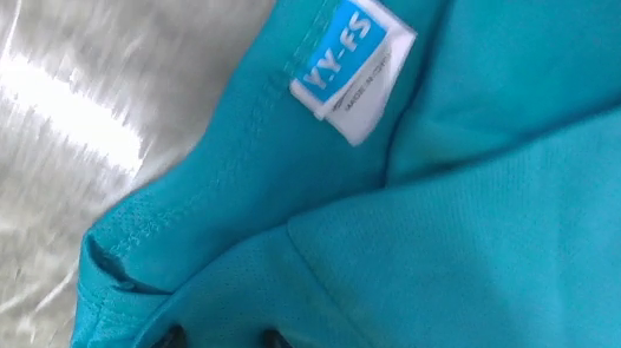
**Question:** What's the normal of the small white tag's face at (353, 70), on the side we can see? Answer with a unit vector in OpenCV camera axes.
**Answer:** [0.12, 0.36, -0.93]

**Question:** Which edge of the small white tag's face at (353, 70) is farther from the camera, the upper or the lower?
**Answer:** Lower

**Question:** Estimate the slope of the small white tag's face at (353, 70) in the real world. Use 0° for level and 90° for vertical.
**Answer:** 3 degrees

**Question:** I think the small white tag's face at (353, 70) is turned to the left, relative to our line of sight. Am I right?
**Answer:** No

